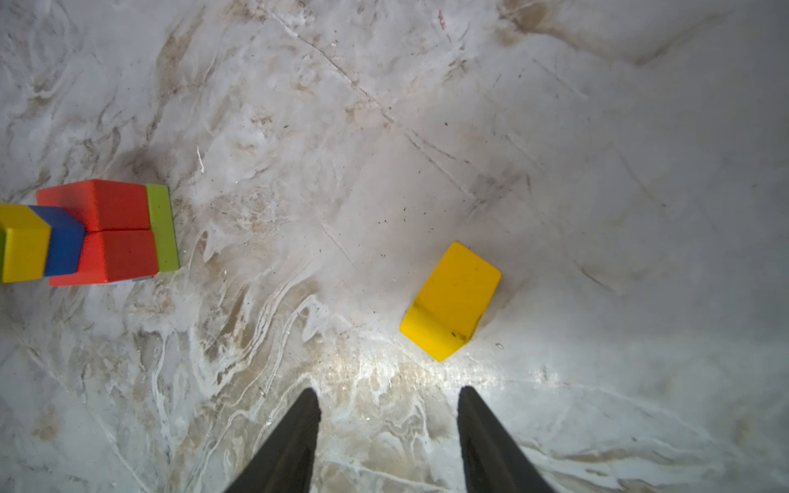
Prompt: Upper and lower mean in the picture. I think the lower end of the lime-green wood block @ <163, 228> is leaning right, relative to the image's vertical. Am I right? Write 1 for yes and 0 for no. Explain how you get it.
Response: Ends: lower <170, 271>; upper <155, 183>
Result: 1

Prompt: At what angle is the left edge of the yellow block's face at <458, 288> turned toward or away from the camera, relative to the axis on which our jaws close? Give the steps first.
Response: Normal (right, down, forward): x=0.09, y=-0.57, z=-0.82
Line between the fingertips: x=1.00, y=0.00, z=0.03
Result: 4° toward the camera

